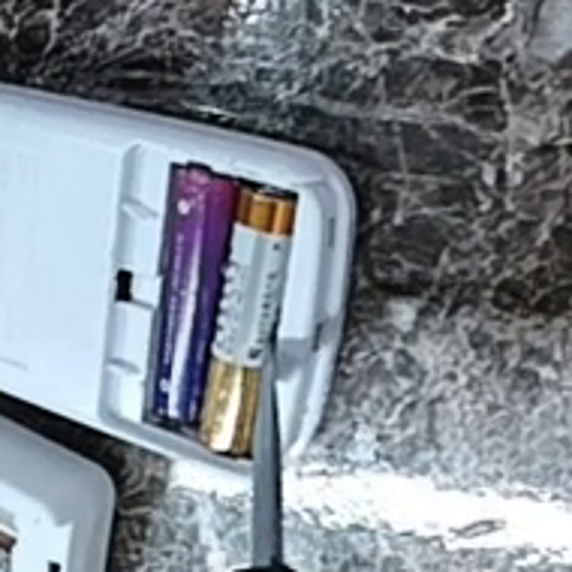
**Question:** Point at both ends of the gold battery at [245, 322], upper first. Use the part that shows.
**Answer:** [269, 190] and [222, 454]

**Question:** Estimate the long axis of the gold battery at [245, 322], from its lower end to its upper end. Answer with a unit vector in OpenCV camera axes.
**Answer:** x=0.18, y=-0.93, z=-0.31

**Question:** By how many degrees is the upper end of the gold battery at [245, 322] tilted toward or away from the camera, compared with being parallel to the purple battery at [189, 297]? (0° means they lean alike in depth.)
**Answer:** 0°

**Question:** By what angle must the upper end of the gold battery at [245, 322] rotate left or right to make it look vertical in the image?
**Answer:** turn it left by 10°

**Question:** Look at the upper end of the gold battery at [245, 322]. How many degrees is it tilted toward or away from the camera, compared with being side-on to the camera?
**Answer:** toward by 21°

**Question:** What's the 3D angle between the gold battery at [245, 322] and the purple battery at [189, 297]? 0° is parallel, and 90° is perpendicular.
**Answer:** 2°

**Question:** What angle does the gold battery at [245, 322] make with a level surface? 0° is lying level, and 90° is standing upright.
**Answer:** 1°

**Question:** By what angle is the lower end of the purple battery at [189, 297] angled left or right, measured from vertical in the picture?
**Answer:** left by 7°

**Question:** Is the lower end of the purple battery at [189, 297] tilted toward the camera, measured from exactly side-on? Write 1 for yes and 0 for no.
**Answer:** 0

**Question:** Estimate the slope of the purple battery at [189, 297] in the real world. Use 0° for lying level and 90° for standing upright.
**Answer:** 2°

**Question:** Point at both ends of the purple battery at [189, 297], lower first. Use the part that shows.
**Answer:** [172, 427] and [206, 167]

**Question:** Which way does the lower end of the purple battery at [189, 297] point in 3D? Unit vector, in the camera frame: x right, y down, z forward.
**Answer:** x=-0.15, y=0.94, z=0.32

